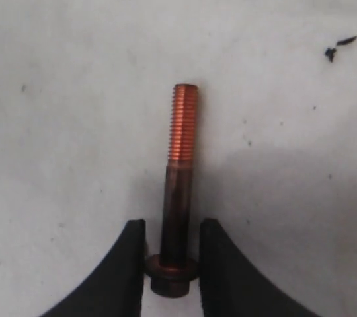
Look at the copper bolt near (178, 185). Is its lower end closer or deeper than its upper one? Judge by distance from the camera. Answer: Deeper
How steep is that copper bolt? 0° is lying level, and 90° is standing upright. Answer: 4°
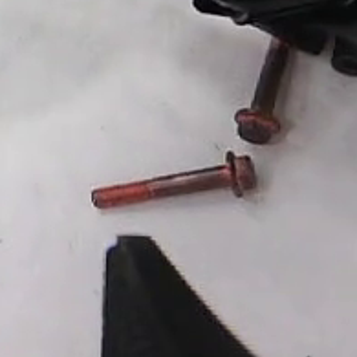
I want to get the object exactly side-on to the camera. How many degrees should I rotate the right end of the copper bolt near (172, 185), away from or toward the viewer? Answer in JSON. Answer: {"turn": "away", "degrees": 12}
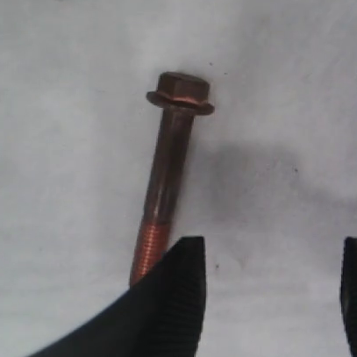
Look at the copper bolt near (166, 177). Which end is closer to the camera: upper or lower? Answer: Upper
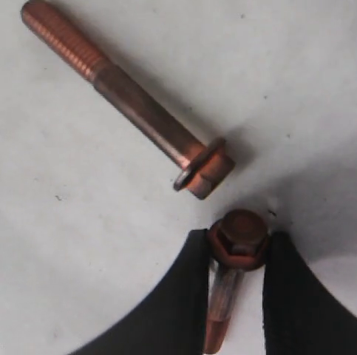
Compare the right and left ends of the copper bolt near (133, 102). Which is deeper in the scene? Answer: Left
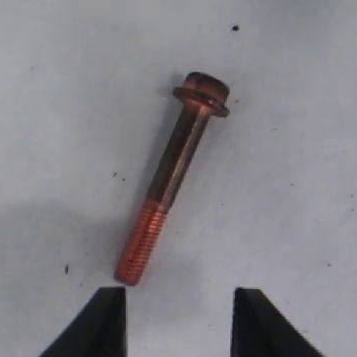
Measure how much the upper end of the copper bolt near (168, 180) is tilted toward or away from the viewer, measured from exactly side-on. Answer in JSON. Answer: {"direction": "away", "degrees": 2}
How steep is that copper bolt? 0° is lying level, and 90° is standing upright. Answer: 2°
